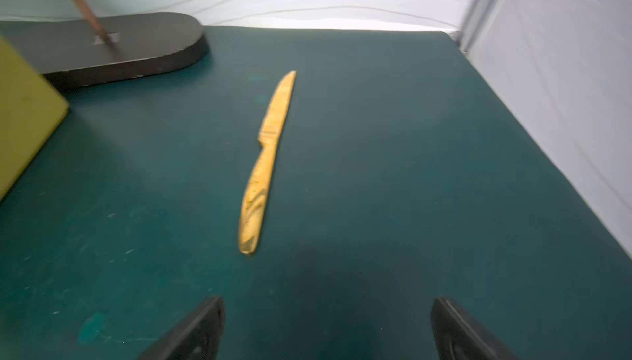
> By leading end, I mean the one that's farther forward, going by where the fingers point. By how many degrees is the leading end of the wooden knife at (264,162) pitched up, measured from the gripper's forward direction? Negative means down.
28
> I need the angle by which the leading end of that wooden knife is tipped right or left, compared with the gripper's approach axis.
Right by 3 degrees.
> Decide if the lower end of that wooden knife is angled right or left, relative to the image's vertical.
Left.
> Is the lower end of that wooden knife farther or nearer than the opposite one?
Nearer.
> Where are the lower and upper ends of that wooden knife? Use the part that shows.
(241,253) and (288,68)
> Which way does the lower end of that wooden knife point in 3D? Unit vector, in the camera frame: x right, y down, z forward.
x=-0.07, y=0.79, z=-0.60
